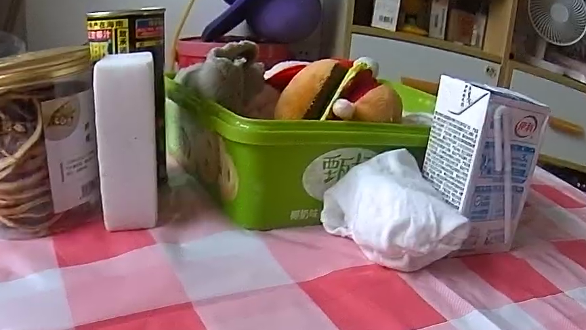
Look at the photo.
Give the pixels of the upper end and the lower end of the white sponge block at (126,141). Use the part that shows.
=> (121,53) and (132,230)
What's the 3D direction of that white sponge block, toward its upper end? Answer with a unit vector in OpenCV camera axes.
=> (0.08, -0.95, -0.31)
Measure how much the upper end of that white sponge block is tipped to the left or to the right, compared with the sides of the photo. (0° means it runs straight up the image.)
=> 3° left.
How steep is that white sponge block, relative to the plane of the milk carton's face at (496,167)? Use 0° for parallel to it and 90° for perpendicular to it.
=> 0°.
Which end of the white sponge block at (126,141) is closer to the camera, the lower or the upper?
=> Upper.
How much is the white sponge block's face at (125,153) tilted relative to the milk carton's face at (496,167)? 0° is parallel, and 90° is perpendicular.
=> 14°.
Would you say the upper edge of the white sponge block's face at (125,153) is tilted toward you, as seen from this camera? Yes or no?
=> Yes.
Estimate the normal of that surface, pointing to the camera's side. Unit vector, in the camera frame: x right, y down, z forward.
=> (0.24, 0.32, -0.92)
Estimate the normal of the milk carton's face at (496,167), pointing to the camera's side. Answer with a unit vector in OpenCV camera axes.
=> (0.47, 0.32, -0.83)
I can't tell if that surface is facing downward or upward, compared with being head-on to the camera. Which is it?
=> Down.
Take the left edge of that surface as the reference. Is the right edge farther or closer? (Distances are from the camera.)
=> Farther.
